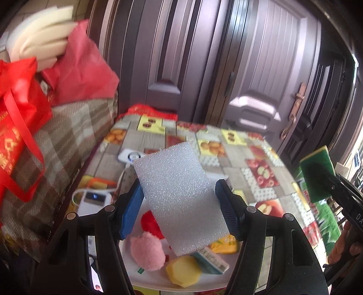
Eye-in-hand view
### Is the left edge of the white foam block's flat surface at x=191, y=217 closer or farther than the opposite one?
closer

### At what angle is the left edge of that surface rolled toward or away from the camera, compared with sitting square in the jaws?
toward the camera by 6 degrees

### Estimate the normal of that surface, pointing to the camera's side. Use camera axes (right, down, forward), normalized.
(0.14, -0.27, -0.95)

